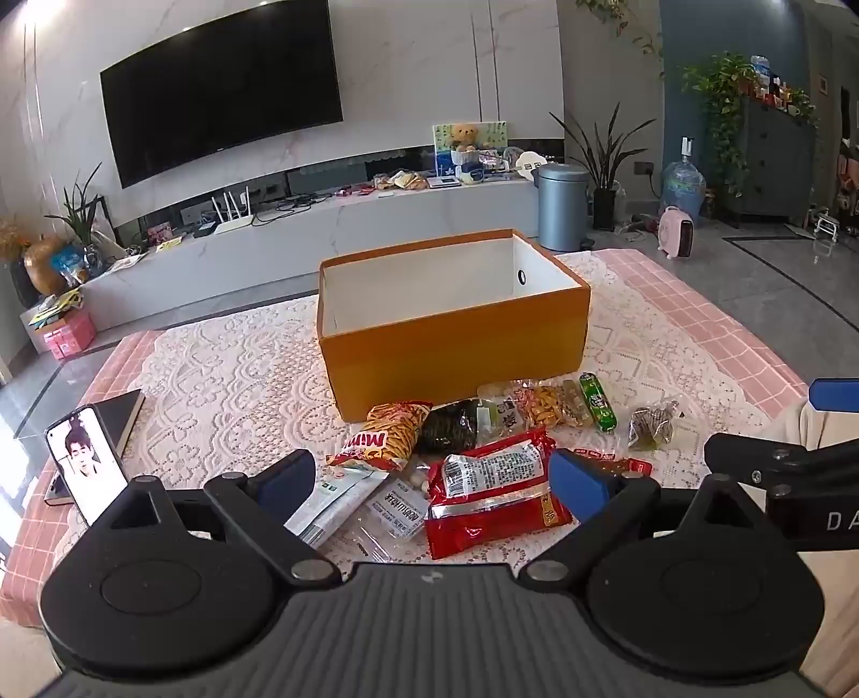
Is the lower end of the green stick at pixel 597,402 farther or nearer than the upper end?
nearer
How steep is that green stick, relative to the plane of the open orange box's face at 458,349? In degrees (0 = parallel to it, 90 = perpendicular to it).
78°
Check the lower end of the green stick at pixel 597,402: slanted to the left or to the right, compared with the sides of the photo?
to the right
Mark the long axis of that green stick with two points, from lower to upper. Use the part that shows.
610,433 and 584,372
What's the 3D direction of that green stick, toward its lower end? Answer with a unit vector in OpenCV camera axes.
x=0.02, y=0.61, z=-0.79
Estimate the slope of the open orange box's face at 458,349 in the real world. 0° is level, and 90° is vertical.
89°
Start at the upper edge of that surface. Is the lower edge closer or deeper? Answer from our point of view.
deeper
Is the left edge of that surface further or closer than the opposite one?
closer
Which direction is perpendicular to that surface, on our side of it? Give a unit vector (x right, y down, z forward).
x=0.22, y=0.54, z=-0.81
